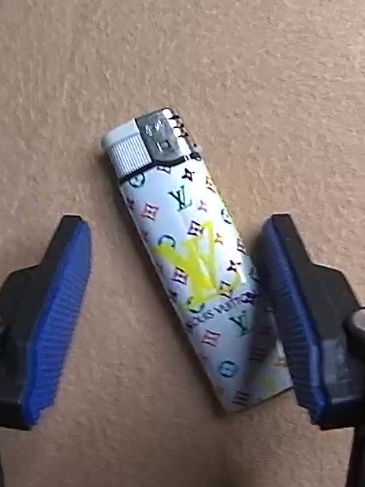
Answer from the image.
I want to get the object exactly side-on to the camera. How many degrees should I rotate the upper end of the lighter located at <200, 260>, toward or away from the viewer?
Turn it 1° toward the viewer.
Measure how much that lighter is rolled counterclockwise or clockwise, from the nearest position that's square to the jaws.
24° CCW.
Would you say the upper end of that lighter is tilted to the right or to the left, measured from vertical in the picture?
Left.
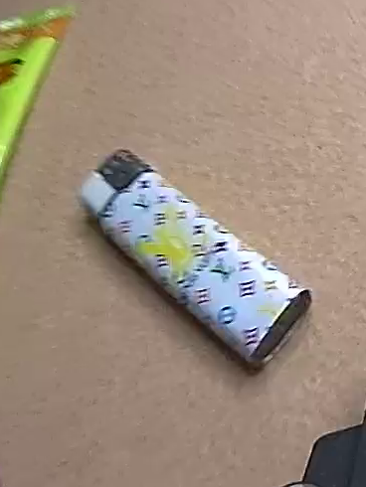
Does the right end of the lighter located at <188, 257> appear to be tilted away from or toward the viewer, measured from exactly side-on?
Toward.
